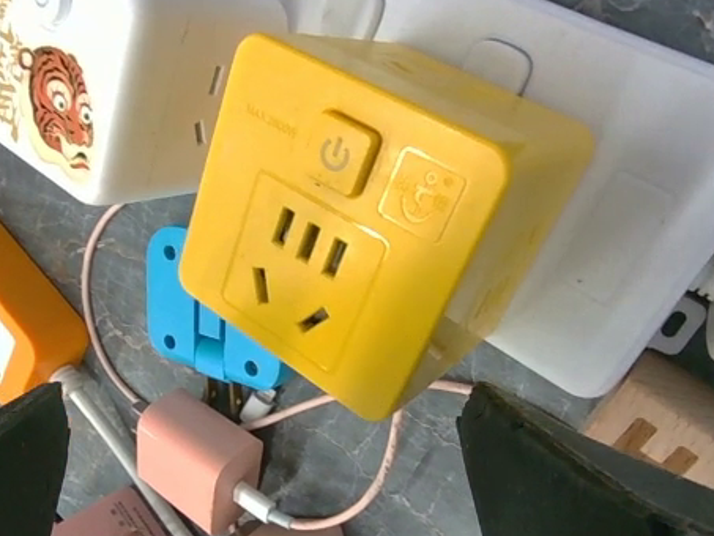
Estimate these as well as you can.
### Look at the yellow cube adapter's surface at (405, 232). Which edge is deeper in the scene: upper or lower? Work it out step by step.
Normal (right, down, forward): (-0.48, 0.20, -0.85)
Result: the lower edge

